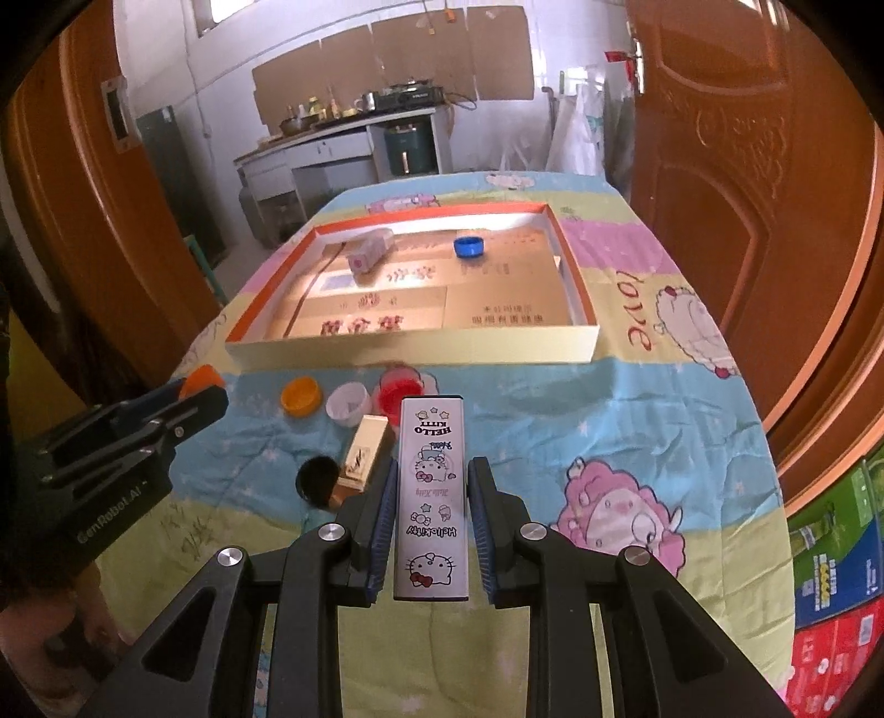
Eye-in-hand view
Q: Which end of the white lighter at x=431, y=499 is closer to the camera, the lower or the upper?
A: Lower.
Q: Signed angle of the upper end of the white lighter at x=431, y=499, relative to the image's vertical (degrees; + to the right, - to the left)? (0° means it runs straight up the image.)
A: 0
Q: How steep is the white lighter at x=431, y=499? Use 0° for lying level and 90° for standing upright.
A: 8 degrees.
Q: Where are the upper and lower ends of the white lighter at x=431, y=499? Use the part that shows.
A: x=430, y=396 and x=432, y=600
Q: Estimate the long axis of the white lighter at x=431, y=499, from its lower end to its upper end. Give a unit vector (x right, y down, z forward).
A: (-0.02, -0.80, 0.60)
